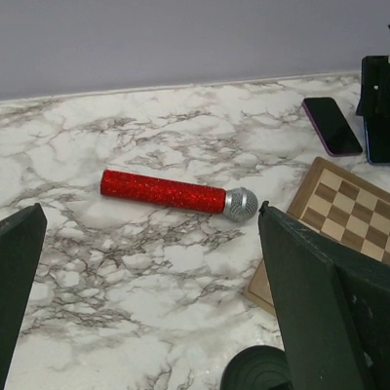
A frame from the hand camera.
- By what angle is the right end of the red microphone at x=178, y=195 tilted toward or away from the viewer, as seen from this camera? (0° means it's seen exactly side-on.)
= away from the viewer by 1°
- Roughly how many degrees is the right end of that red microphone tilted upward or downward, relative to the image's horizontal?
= downward by 10°
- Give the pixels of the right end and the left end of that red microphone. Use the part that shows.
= x=257, y=208 and x=100, y=182
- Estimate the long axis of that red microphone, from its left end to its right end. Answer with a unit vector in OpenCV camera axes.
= [0.99, 0.16, 0.05]
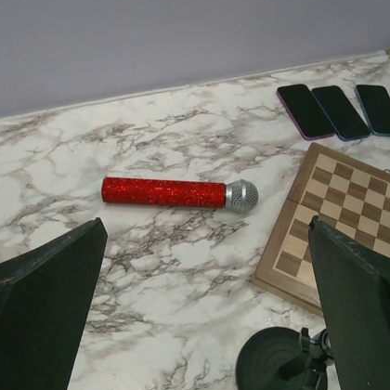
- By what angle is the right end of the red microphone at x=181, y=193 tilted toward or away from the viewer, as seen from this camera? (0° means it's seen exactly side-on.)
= toward the viewer by 4°
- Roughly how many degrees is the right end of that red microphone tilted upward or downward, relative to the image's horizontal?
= downward by 3°
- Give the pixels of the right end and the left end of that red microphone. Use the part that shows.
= x=258, y=197 and x=101, y=189
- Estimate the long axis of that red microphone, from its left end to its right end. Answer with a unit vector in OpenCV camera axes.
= [1.00, 0.05, -0.03]
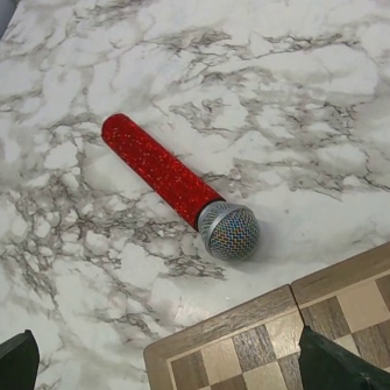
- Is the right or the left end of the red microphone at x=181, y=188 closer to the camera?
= the right end
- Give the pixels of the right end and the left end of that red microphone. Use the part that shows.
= x=252, y=254 and x=106, y=118
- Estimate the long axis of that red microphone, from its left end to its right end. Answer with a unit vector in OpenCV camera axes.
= [0.55, 0.50, -0.67]
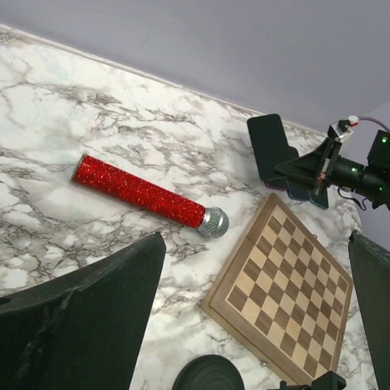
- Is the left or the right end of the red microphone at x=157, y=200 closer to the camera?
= the left end
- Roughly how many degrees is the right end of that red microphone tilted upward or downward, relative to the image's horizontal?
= downward by 23°
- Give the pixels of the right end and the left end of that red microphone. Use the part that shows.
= x=227, y=229 and x=77, y=166
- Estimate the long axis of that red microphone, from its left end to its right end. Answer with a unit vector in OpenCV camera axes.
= [0.86, 0.40, 0.33]
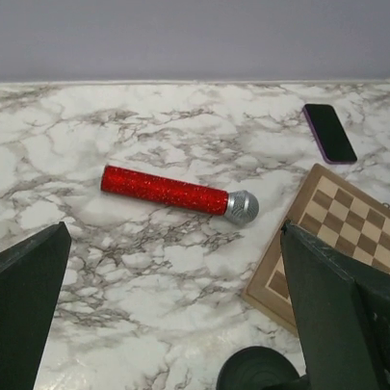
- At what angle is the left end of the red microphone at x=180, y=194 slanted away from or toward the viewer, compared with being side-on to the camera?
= toward the viewer by 4°
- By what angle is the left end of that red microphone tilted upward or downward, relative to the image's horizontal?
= upward by 14°
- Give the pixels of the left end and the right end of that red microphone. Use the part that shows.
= x=102, y=175 and x=257, y=213
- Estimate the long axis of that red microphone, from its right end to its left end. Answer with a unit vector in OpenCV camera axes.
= [-0.97, -0.23, -0.10]
